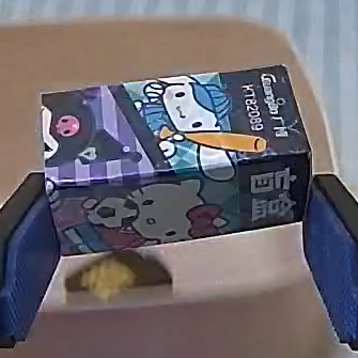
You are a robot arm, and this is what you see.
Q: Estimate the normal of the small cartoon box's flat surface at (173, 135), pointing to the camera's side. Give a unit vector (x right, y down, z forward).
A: [-0.07, -0.58, -0.81]
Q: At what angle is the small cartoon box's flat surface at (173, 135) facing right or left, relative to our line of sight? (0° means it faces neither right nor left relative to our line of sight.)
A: Left by 5 degrees.
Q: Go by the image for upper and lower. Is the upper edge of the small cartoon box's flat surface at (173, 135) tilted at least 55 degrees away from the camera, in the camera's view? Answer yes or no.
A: No.
